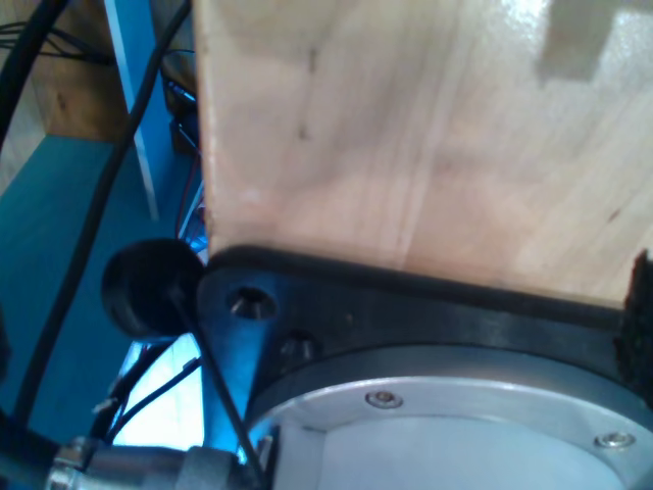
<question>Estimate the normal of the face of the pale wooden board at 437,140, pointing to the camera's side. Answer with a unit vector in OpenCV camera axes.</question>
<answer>(-0.13, 0.70, -0.71)</answer>
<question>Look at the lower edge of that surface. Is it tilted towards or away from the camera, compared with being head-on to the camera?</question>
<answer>away</answer>
